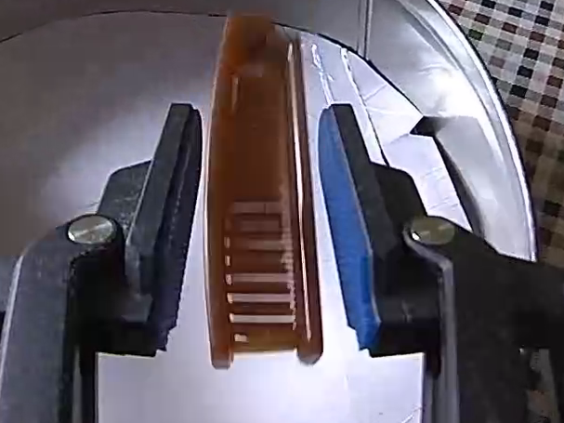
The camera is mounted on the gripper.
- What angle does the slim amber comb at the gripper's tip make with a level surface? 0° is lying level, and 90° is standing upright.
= 12°
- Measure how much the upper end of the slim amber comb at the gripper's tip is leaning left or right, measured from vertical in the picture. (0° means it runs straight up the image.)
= right by 1°
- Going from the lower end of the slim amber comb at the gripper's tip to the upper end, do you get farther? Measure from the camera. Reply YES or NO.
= YES
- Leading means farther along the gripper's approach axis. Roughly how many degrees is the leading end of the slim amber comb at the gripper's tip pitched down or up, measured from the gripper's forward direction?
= up by 34°
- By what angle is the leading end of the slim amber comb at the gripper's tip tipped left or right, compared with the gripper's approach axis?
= right by 1°
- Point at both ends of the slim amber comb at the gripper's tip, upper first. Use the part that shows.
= [264, 16] and [259, 368]
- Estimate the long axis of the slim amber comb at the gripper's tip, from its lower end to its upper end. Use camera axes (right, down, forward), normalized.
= x=-0.01, y=-0.95, z=0.30
